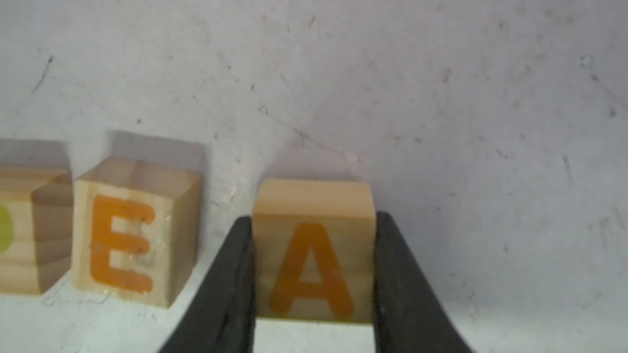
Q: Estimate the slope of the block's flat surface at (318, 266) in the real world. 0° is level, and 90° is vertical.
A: 6 deg
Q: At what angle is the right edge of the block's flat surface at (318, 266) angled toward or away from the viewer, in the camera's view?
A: 3 deg toward
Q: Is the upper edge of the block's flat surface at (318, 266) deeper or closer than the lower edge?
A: closer
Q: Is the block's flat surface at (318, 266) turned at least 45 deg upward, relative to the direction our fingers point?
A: nope
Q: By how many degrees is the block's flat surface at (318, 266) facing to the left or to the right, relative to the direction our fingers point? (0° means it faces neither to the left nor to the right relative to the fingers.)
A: 4 deg left
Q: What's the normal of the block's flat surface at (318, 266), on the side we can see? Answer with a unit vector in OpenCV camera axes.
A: (-0.05, 0.35, -0.93)
